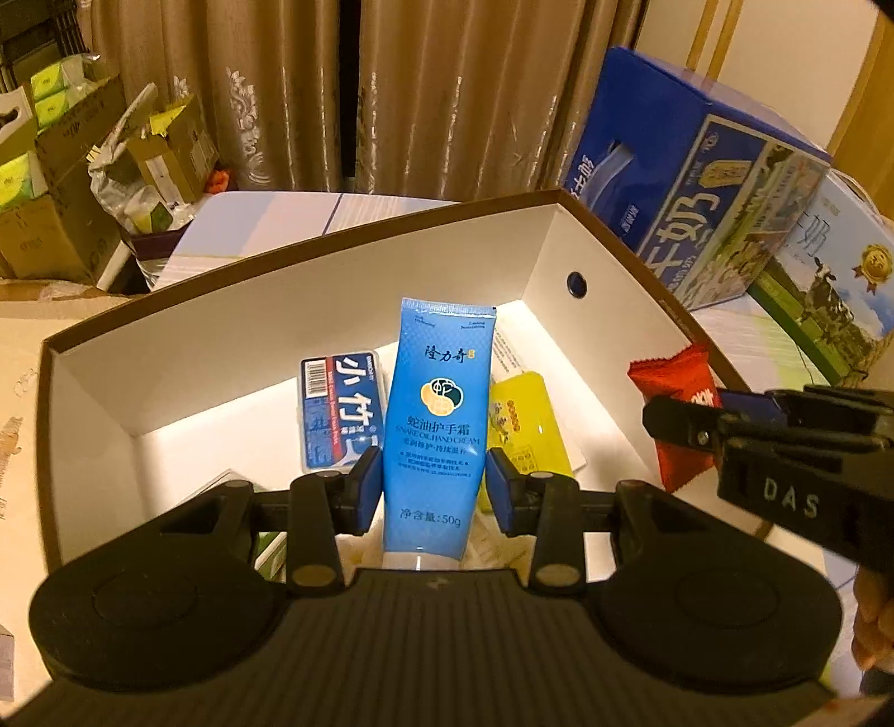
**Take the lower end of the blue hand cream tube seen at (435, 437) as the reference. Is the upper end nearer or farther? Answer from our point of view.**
farther

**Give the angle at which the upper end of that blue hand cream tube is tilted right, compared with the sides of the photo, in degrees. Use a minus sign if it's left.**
5

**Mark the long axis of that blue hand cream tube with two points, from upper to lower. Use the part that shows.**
(446, 300) and (424, 572)

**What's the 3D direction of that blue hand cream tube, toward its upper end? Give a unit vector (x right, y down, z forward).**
x=0.06, y=-0.89, z=0.46

